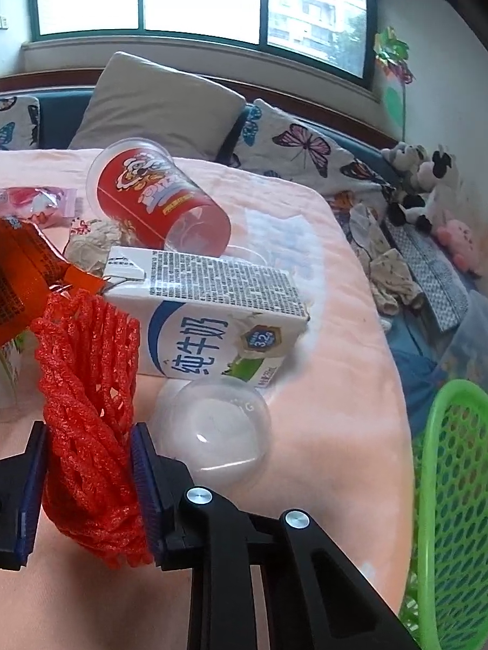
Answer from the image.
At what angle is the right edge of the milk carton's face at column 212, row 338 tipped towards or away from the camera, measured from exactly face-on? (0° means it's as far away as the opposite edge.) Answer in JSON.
{"direction": "away", "degrees": 5}
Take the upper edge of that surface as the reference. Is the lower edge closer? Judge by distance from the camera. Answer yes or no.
no
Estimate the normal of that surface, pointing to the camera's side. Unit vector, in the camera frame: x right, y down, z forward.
x=0.12, y=0.72, z=-0.68
